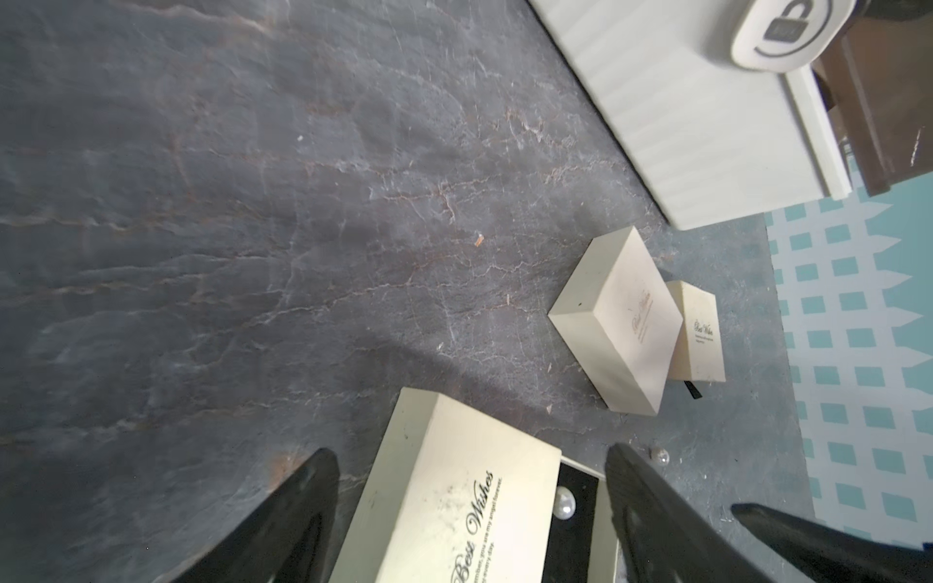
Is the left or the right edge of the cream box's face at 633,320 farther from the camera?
The right edge.
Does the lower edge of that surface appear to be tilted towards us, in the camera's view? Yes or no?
Yes.
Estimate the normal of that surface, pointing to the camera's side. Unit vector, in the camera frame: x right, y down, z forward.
x=0.58, y=-0.16, z=-0.80
